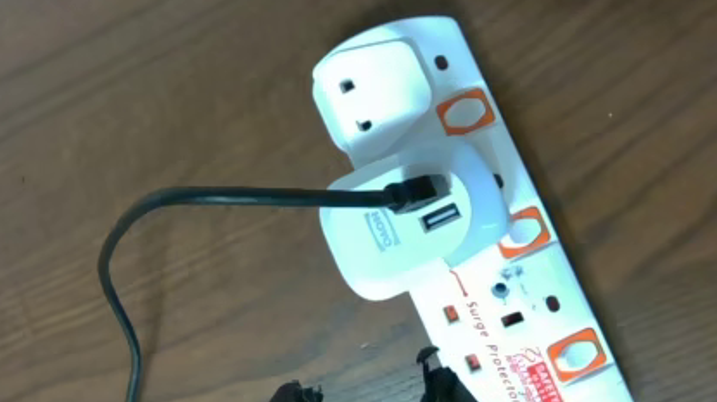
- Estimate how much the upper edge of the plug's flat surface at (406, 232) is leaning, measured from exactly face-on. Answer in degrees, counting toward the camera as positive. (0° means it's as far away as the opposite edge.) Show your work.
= Normal (right, down, forward): [-0.27, 0.00, -0.96]
Result: 3
